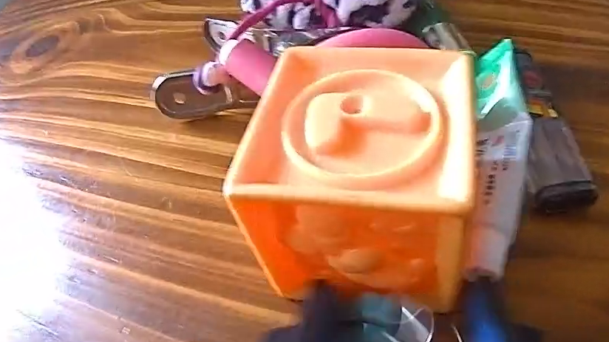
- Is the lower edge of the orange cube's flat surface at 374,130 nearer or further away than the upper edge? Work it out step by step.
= Normal (right, down, forward): (-0.18, -0.62, -0.77)
Result: Nearer.
